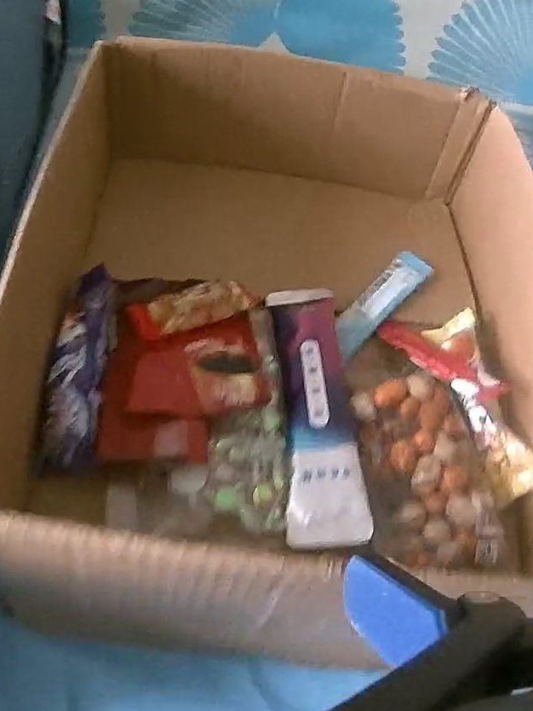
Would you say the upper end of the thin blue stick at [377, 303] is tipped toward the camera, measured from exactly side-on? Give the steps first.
Ends: upper [422, 257]; lower [332, 349]
Axis, lower to upper (right, down, forward): [0.63, -0.58, 0.51]
Result: No

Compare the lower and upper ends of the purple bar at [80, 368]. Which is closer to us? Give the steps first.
Ends: lower [60, 470]; upper [101, 266]
Axis, upper to lower (right, down, forward): [-0.03, 0.85, -0.53]
Result: The lower end

